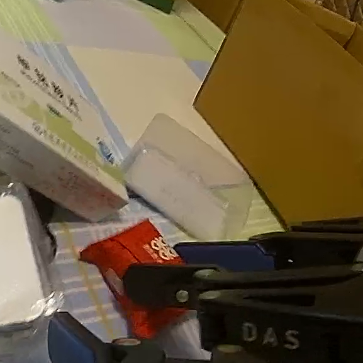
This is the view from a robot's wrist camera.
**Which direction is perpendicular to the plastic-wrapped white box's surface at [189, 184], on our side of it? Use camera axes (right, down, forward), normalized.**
[0.54, -0.65, -0.54]

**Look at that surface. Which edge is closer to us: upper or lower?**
the lower edge

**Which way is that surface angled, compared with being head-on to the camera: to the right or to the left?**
to the right

